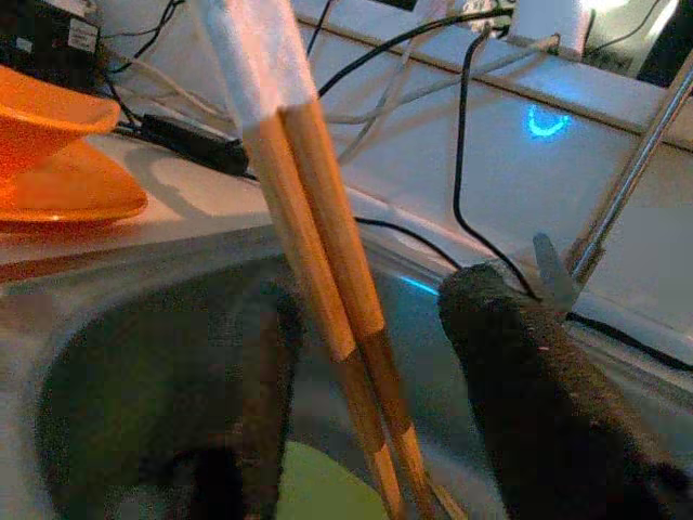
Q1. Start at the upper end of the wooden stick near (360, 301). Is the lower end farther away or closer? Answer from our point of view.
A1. farther away

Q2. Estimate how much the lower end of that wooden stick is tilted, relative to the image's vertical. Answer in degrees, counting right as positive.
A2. 18

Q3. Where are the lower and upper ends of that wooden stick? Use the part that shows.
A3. (430, 518) and (297, 105)

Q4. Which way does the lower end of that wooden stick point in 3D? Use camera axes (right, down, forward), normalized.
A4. x=0.26, y=0.82, z=0.50

